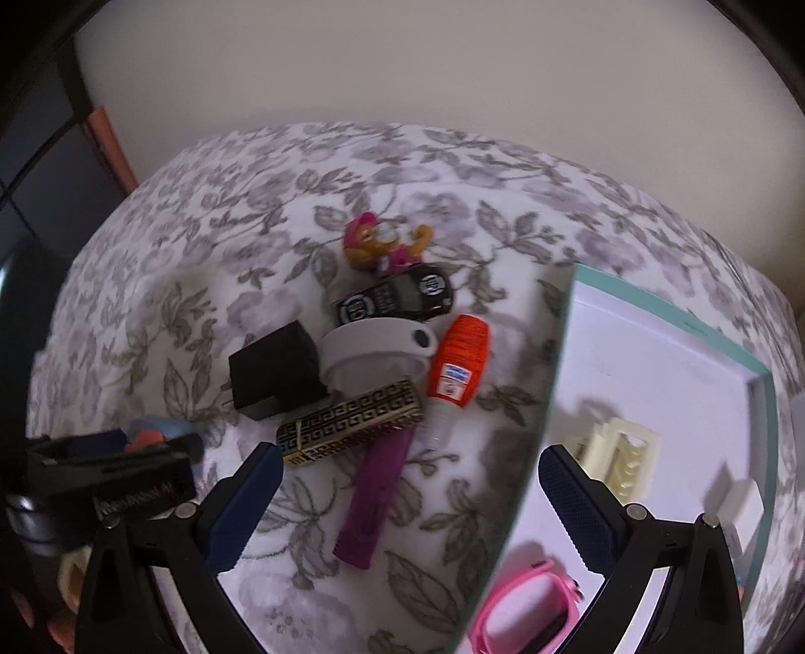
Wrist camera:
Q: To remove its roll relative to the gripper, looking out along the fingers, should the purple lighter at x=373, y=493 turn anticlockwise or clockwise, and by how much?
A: Turn it 22° anticlockwise
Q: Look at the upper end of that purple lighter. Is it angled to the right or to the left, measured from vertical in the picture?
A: Right
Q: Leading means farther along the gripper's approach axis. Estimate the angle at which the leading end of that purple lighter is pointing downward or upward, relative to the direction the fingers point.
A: 50° up
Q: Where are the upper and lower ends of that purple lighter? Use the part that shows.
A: x=397, y=421 and x=349, y=565
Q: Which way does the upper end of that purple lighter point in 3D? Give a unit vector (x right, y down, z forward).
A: (0.30, -0.82, 0.48)
